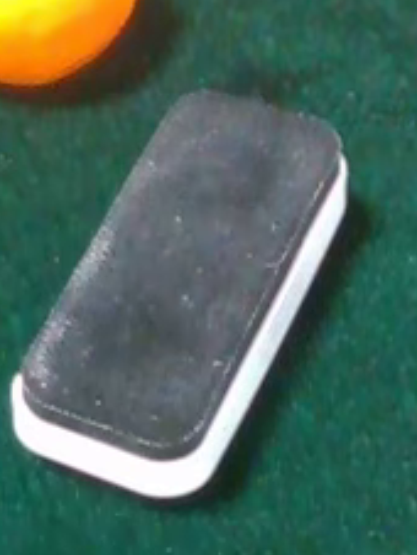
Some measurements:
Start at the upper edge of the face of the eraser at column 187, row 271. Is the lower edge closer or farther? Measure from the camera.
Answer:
Closer
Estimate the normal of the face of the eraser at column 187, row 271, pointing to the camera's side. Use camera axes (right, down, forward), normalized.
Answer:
(0.03, -0.62, -0.79)
